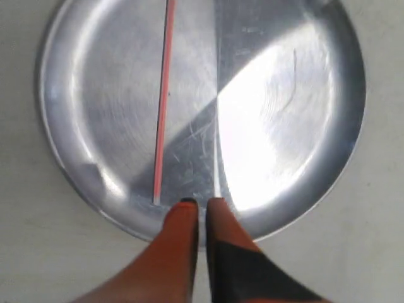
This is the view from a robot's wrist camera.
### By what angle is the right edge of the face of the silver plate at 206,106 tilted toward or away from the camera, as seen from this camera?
13° away

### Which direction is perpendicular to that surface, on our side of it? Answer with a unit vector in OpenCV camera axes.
[0.21, 0.16, -0.96]

